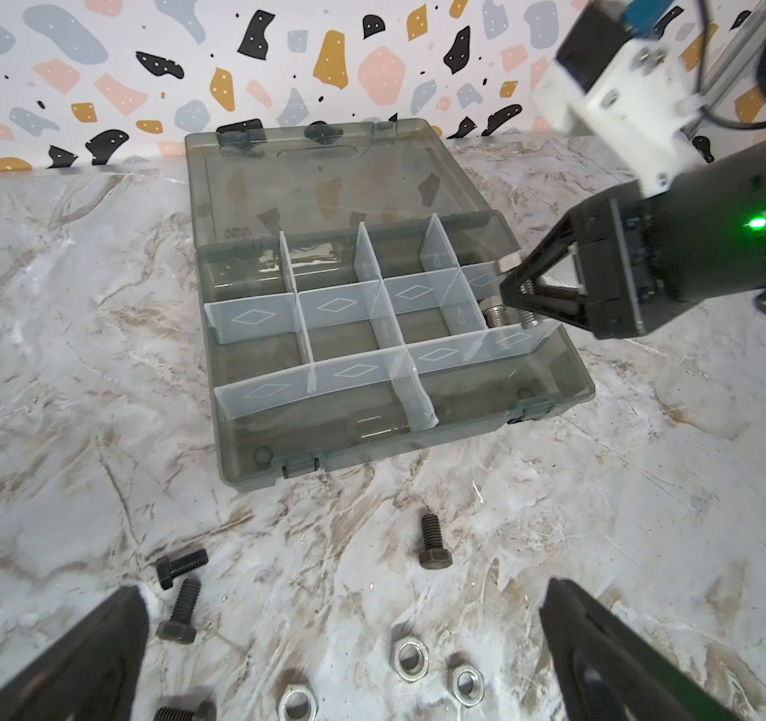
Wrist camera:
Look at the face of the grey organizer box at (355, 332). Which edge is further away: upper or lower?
the upper edge
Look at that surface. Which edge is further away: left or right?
the right edge
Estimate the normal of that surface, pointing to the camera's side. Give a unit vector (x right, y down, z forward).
(0.18, -0.49, -0.85)
